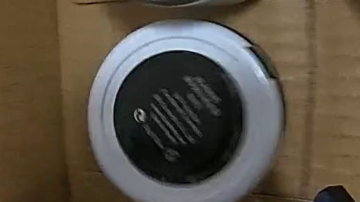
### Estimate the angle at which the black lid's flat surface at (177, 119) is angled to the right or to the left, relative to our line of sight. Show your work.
Normal (right, down, forward): x=-0.35, y=0.09, z=-0.93
Result: Left by 21°

